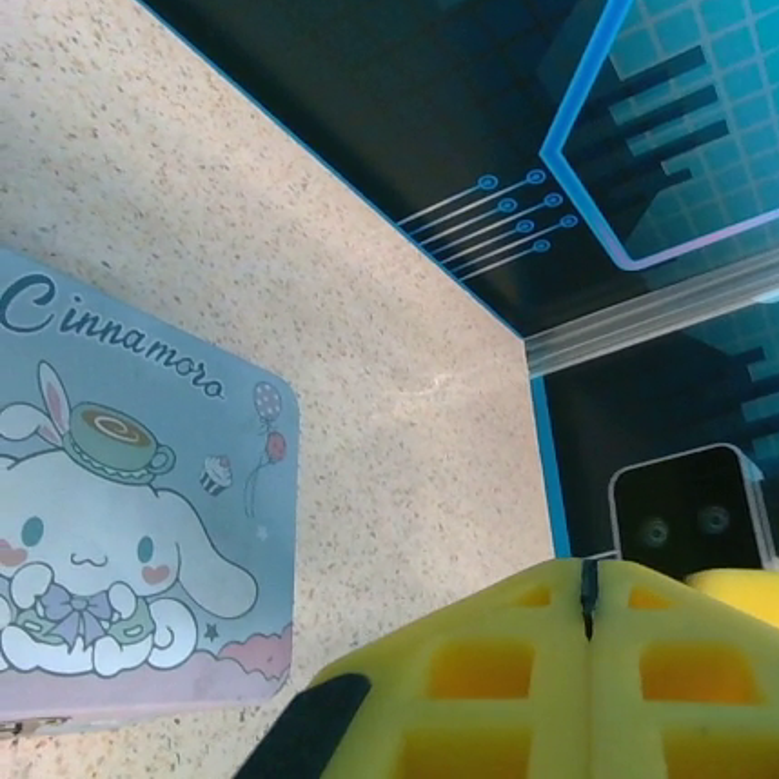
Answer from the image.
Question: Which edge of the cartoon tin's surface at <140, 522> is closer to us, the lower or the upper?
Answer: Lower

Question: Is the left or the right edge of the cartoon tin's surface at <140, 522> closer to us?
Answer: Left

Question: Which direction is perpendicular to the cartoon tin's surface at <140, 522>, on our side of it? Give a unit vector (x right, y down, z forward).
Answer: [0.81, -0.28, -0.52]

